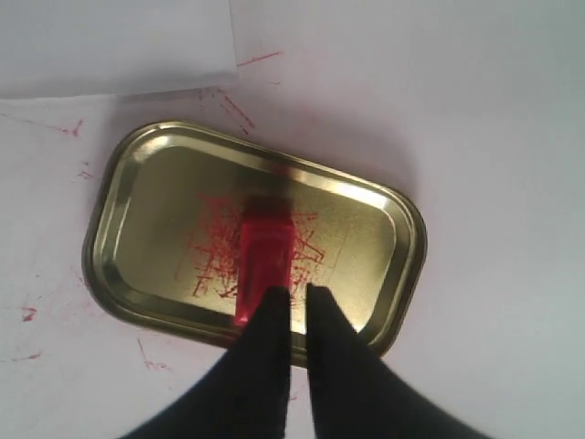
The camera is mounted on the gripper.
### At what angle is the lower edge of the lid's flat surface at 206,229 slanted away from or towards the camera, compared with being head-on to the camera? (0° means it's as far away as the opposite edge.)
Away by 11 degrees

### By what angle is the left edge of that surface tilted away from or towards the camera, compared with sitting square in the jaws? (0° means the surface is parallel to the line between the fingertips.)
Towards by 6 degrees

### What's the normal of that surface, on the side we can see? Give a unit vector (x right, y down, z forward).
[0.12, 0.18, -0.98]

